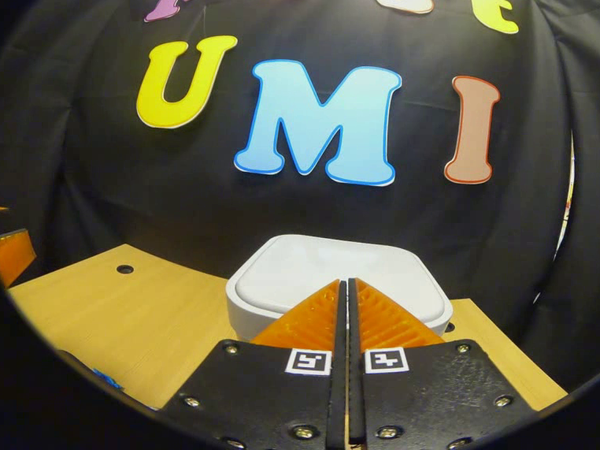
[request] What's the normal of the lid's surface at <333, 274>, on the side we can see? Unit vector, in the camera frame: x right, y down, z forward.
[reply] (0.12, -0.95, -0.28)
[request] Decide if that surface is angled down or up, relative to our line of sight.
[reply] up
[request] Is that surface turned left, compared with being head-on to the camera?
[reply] no
